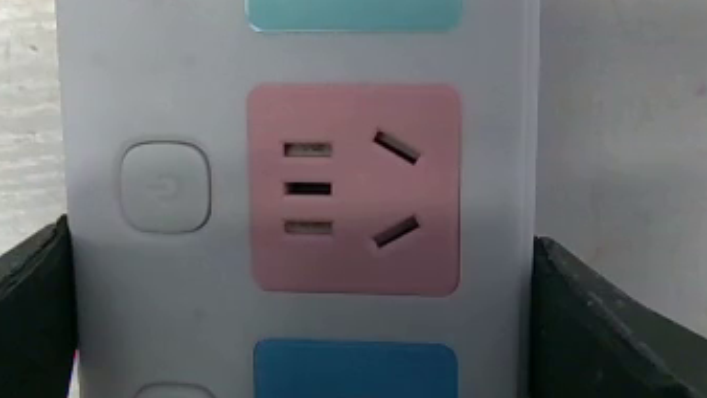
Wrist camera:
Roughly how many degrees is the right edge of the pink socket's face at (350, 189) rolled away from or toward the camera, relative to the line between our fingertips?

5° toward

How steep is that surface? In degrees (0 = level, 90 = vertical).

11°

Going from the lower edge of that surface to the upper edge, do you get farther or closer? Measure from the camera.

Closer

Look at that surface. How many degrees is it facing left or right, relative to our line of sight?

5° left

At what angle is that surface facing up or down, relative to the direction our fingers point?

42° up

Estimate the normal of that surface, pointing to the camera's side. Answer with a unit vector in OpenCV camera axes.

(-0.08, 0.20, -0.98)

